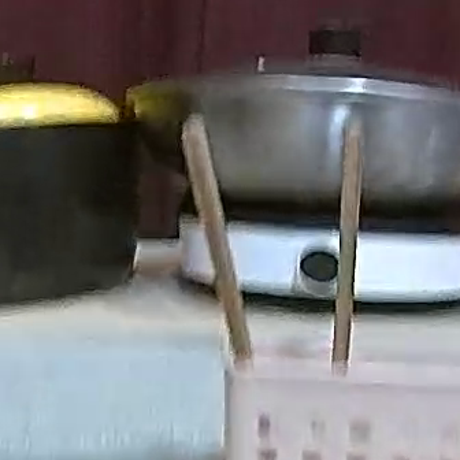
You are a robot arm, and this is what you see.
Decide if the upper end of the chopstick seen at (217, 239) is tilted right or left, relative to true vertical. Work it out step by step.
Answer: Ends: upper (188, 115); lower (245, 364)
Axis, lower to upper (right, down, forward): (-0.20, -0.91, -0.36)
Up: (0.02, -1.00, -0.07)
Result: Left.
